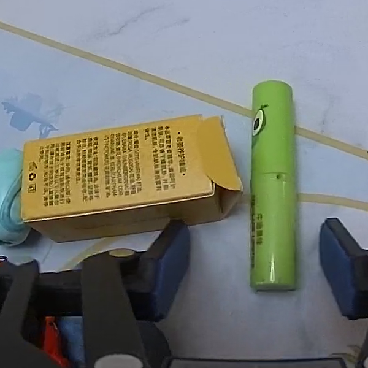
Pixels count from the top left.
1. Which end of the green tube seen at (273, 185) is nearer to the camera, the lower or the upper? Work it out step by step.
Ends: upper (270, 80); lower (274, 290)
Axis, lower to upper (right, down, forward): (0.06, -0.94, 0.34)
Result: Lower
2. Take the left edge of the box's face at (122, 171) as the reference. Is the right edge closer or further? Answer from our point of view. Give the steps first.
Normal (right, down, forward): (-0.17, -0.34, -0.93)
Result: Closer
